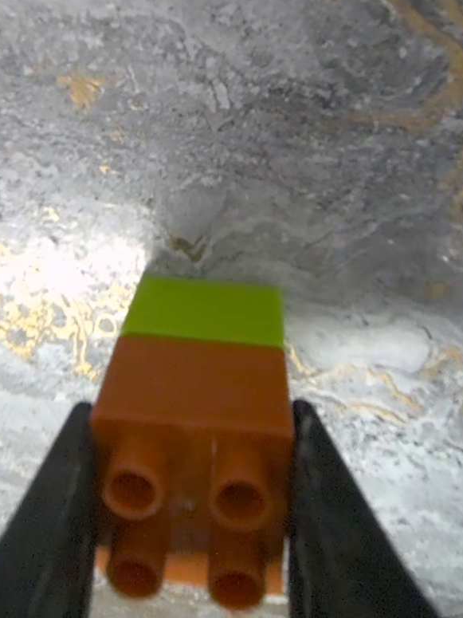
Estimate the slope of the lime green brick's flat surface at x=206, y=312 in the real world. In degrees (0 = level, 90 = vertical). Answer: 88°
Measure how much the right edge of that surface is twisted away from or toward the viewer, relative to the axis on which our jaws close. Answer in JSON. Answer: {"direction": "away", "degrees": 3}
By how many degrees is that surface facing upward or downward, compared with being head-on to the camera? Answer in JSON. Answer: {"direction": "up", "degrees": 58}
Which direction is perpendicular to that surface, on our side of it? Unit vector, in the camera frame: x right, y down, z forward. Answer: (0.08, -0.85, -0.52)
